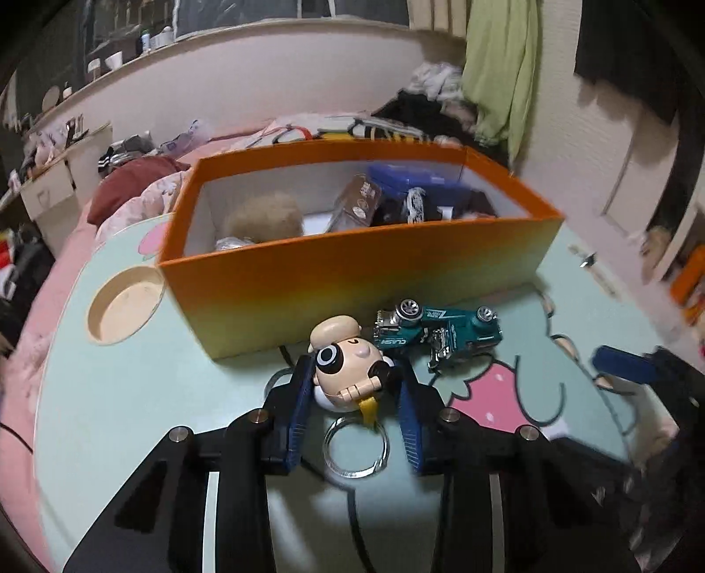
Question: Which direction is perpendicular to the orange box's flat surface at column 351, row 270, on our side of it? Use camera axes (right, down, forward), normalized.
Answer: [0.32, 0.70, -0.64]

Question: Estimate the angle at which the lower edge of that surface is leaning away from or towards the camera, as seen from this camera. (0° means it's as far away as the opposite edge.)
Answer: Away by 44 deg

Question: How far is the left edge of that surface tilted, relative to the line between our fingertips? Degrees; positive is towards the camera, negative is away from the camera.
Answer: 18

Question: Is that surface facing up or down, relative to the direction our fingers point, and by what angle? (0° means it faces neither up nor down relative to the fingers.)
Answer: Down by 33 deg

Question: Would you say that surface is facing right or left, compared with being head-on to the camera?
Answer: Right

